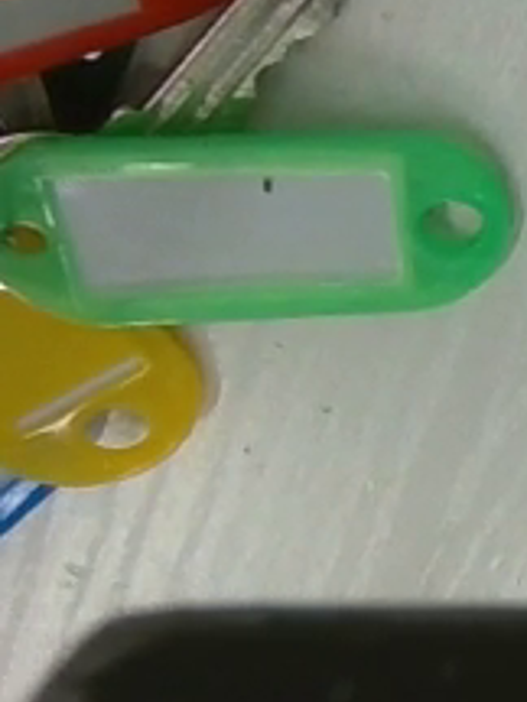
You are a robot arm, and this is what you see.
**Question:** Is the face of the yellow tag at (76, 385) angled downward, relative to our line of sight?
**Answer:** yes

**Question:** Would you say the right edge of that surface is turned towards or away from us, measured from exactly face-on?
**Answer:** towards

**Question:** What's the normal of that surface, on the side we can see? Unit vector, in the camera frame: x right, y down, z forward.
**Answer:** x=-0.08, y=0.59, z=-0.80

